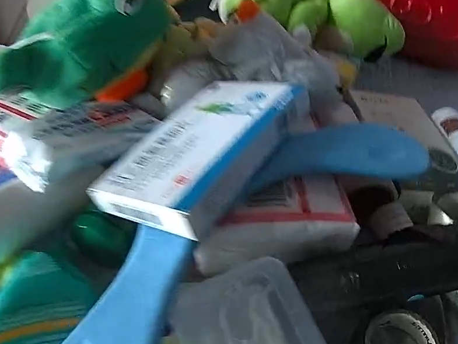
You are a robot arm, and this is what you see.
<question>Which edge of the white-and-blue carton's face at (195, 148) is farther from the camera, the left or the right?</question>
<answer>left</answer>
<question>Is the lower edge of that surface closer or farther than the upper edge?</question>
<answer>closer</answer>
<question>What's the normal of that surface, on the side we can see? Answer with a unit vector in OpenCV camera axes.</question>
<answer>[-0.18, -0.77, -0.61]</answer>
